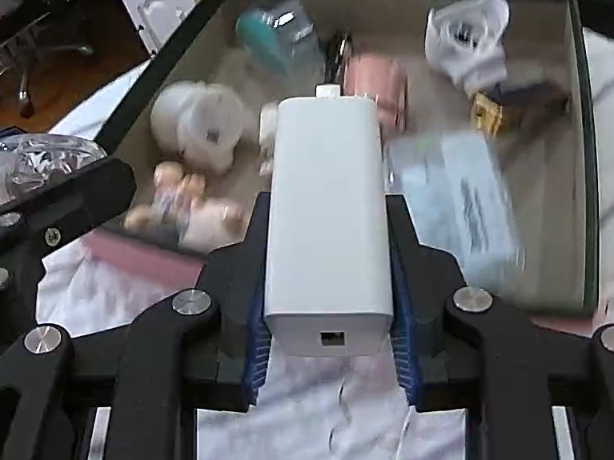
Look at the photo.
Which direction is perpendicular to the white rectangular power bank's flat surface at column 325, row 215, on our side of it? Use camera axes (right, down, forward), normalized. x=-0.07, y=-0.51, z=-0.85
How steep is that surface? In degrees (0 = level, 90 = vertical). 10 degrees
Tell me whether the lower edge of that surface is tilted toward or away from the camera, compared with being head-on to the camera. toward
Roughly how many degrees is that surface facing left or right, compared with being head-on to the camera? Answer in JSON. {"direction": "left", "degrees": 3}
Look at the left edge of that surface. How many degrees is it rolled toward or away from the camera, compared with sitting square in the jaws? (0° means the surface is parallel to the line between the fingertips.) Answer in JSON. {"direction": "away", "degrees": 3}
